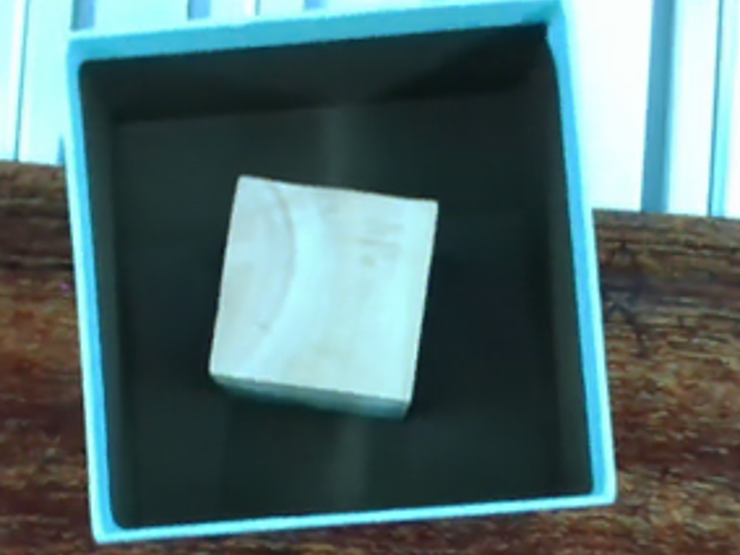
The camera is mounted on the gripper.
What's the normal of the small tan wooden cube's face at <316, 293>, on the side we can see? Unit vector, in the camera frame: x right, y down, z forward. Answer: [0.02, -0.22, -0.97]
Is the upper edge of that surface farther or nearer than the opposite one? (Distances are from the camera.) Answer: farther
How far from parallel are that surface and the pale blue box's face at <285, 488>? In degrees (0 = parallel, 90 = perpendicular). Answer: 2°
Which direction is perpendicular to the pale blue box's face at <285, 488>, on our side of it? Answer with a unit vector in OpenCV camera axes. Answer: [0.04, -0.20, -0.98]
